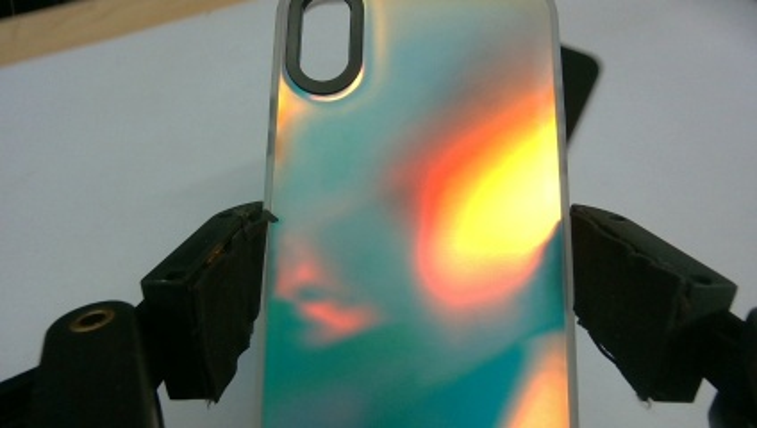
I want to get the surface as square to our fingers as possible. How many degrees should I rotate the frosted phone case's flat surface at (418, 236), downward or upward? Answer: Turn it down by 24 deg
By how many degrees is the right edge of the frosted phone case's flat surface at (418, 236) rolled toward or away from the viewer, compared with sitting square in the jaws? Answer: Away by 3 deg
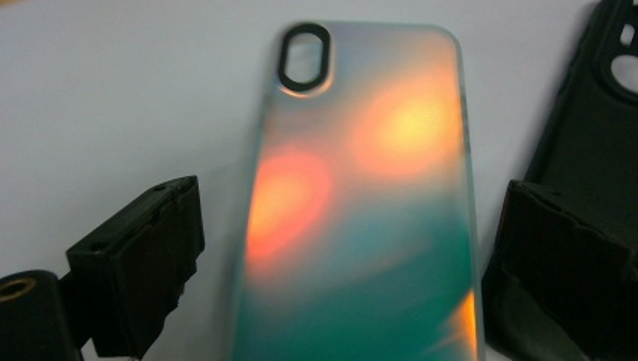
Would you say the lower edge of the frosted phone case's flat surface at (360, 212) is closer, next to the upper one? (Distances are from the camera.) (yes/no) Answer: Yes
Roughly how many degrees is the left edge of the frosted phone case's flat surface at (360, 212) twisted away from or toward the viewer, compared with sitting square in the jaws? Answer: Away by 2 deg
